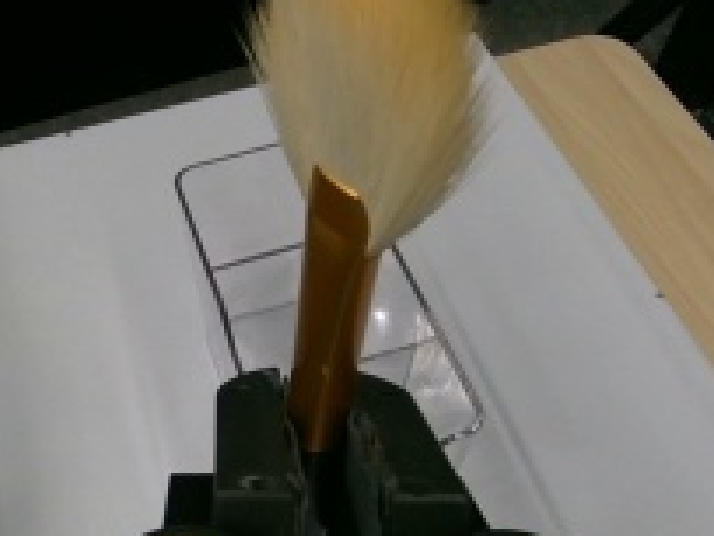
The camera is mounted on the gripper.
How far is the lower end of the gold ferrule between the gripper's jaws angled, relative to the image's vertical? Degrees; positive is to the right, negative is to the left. -8
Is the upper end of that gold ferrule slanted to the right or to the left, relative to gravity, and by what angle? 3° right
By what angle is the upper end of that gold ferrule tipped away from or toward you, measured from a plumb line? 30° away
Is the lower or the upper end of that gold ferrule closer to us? upper
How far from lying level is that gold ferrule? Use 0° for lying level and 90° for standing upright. 60°
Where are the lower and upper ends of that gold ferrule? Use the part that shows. x=313, y=454 and x=351, y=172
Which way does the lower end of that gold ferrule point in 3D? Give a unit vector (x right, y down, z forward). (-0.12, 0.91, 0.39)
